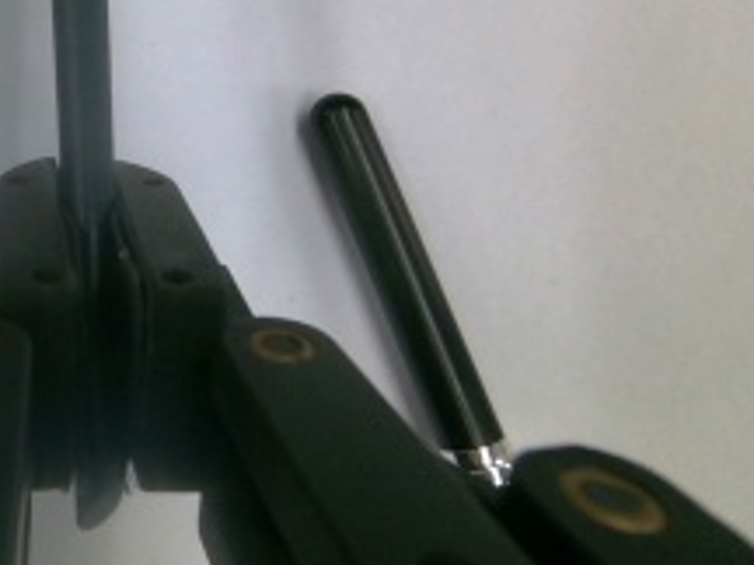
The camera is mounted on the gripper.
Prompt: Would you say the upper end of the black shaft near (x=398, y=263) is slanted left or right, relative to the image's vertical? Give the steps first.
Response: Ends: upper (x=328, y=97); lower (x=475, y=449)
Result: Left.

